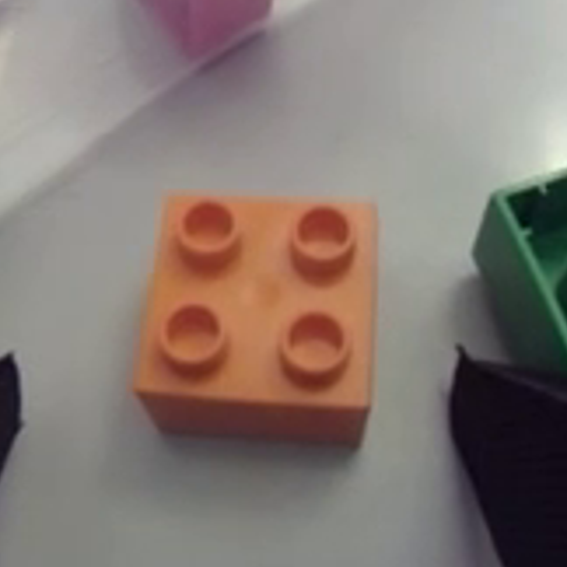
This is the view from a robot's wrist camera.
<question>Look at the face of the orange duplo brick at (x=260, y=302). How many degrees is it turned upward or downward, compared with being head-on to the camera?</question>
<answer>up by 24°</answer>
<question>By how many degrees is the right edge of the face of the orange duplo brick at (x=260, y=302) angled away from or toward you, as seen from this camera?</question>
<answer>toward by 2°</answer>
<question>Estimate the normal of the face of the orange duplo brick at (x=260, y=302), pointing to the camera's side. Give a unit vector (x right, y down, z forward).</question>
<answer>x=-0.01, y=-0.43, z=-0.90</answer>
